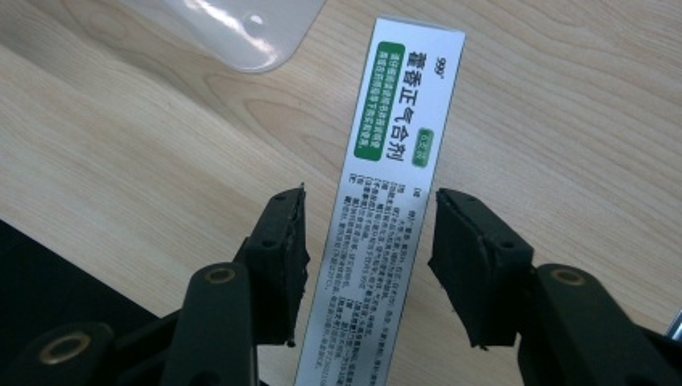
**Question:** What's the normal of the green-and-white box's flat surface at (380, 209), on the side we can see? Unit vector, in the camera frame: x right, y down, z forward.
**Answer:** [-0.06, 0.03, -1.00]

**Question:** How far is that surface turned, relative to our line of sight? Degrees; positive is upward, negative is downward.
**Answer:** -5

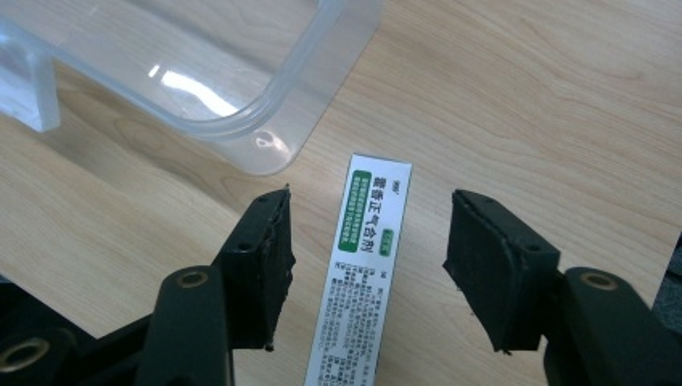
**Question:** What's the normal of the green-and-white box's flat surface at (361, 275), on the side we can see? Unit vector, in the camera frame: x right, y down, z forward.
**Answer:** [-0.05, -0.18, -0.98]

